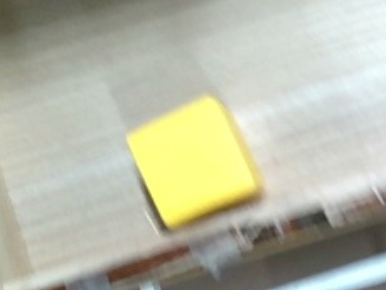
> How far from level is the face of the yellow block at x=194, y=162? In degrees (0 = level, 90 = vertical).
1°
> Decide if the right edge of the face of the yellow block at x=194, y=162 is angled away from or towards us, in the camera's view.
Towards us
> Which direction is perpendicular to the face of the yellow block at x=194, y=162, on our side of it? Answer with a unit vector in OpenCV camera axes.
(-0.23, -0.15, -0.96)
